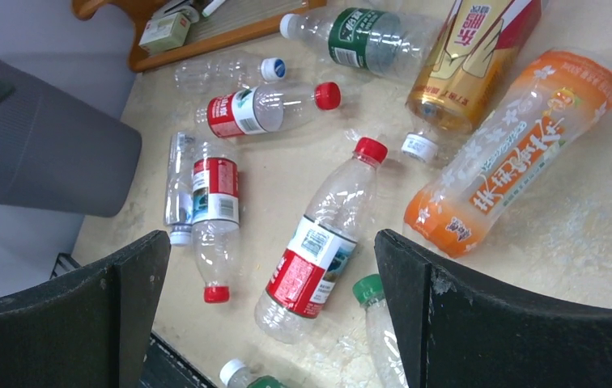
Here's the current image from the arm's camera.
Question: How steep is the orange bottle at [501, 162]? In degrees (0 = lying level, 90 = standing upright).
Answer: 0°.

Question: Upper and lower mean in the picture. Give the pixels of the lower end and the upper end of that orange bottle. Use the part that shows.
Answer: [426, 245] and [597, 56]

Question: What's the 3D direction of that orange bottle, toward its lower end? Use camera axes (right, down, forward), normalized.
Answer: [-0.61, 0.78, 0.15]

